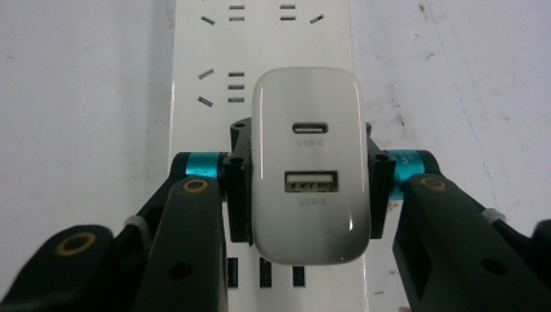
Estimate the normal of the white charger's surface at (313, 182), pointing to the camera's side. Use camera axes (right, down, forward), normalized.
(-0.02, -0.09, -1.00)
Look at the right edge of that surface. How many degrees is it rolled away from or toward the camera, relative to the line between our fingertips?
1 degree toward the camera
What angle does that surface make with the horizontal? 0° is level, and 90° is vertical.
5 degrees
